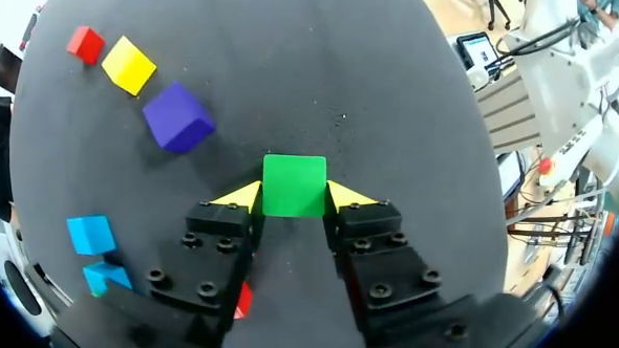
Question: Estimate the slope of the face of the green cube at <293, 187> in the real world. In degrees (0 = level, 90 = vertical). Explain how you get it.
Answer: Normal (right, down, forward): [0.04, -0.07, -1.00]
Up: [0.07, 0.01, -1.00]
Result: 5°.

